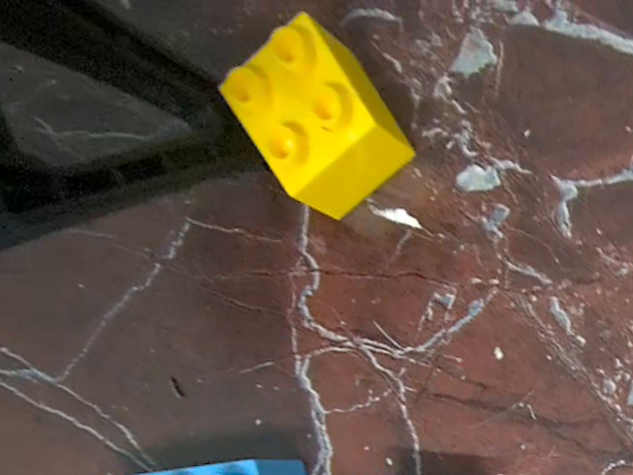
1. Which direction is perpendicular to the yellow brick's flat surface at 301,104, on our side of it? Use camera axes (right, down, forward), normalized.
[-0.59, -0.16, -0.79]
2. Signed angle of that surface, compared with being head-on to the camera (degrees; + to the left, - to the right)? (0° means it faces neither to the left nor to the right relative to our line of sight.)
37
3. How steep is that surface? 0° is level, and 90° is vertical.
3°
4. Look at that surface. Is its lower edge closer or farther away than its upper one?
closer
